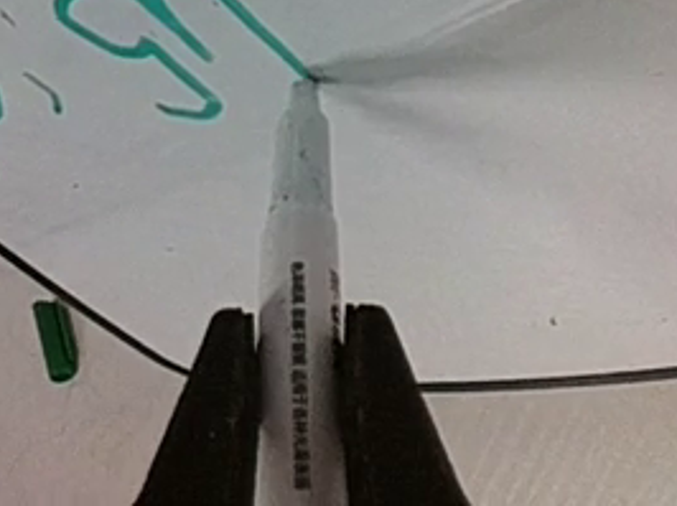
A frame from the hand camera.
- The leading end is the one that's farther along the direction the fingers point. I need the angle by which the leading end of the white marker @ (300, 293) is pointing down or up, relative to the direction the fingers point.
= Down by 13°.
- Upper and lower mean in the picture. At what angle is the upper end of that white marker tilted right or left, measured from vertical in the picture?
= Right by 1°.
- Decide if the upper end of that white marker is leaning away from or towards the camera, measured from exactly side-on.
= Away.
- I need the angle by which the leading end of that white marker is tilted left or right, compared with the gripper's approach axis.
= 0°.
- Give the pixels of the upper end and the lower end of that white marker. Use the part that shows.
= (303, 82) and (298, 505)
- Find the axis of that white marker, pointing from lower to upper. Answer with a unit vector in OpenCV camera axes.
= [-0.03, -0.60, 0.80]
